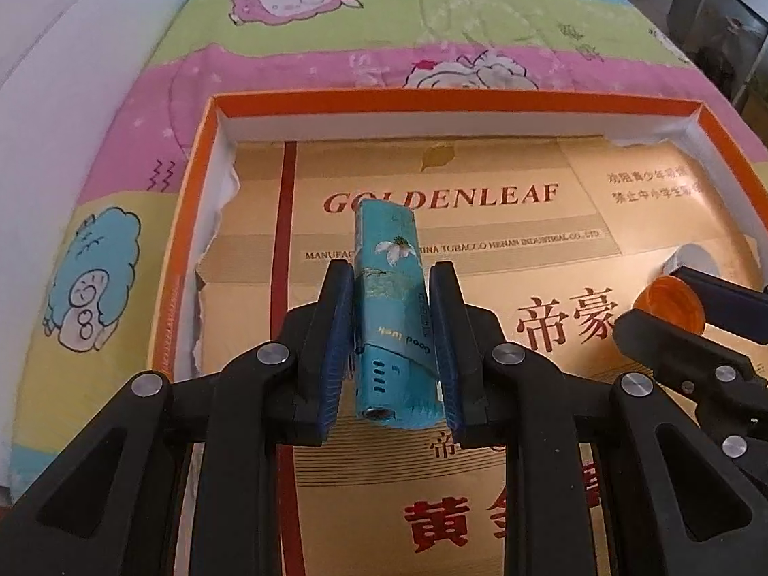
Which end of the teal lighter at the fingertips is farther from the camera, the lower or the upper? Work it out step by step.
Ends: upper (382,197); lower (403,431)
Axis, lower to upper (right, down, forward): [-0.06, -0.85, 0.52]
Result: Upper.
